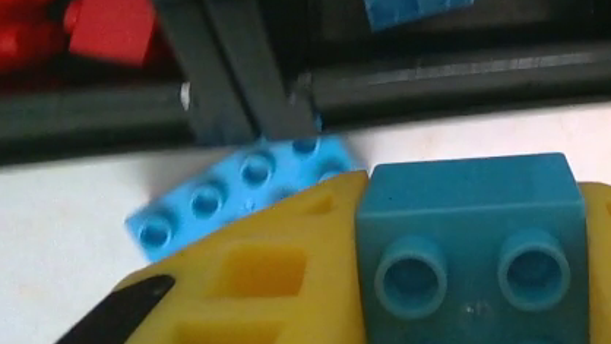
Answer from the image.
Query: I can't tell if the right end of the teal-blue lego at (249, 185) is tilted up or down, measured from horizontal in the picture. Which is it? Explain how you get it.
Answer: Ends: right (350, 140); left (130, 237)
Result: Up.
